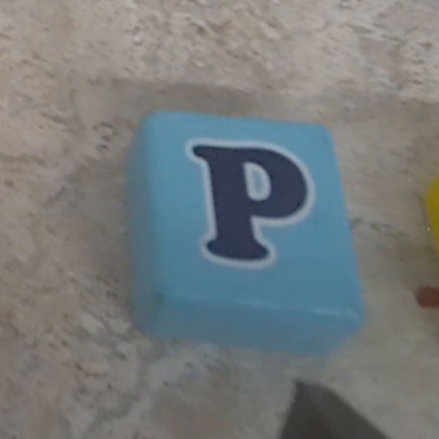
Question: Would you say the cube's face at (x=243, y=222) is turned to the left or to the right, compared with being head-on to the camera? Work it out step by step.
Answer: Normal (right, down, forward): (0.22, -0.34, -0.92)
Result: to the right

